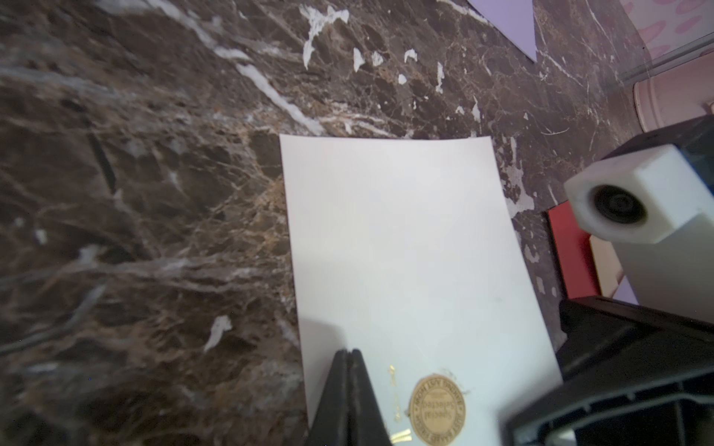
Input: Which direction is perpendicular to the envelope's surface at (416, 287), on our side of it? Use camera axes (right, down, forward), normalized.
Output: (0.50, -0.16, -0.85)
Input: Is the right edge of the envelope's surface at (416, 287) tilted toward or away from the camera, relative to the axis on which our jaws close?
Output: away from the camera
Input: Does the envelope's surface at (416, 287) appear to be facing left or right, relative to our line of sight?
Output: right
